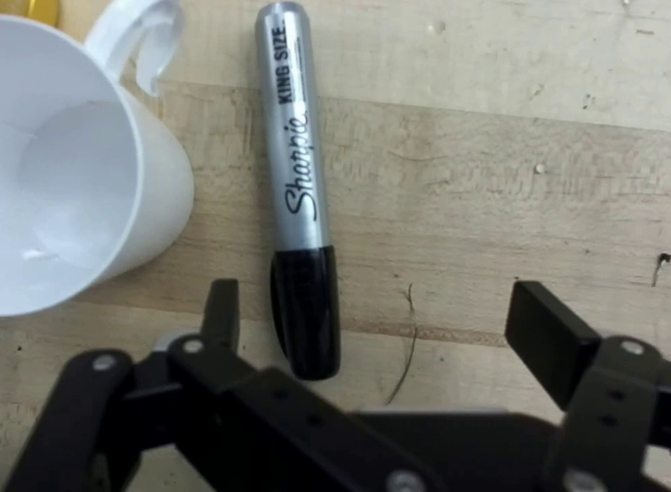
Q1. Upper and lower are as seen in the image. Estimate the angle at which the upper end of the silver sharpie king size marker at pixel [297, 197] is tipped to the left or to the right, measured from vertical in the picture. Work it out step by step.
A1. Ends: upper [284, 1]; lower [310, 380]
Result: 4° left.

